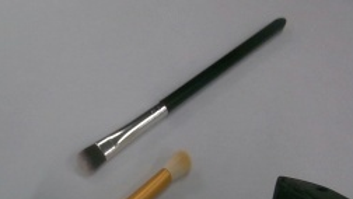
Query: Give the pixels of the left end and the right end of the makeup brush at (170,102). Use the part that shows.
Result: (81,167) and (284,20)
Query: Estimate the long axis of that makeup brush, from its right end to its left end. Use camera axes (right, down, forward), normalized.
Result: (-0.67, 0.49, -0.55)
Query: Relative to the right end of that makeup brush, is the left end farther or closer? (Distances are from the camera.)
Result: Closer.
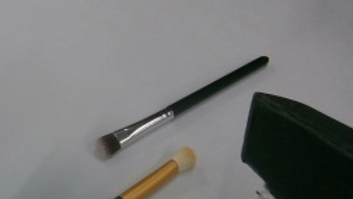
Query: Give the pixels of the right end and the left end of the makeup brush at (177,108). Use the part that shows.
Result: (267,57) and (98,152)
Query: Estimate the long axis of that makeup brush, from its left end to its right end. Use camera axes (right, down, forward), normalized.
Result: (0.67, -0.39, 0.64)
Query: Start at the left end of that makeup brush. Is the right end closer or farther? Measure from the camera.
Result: Farther.
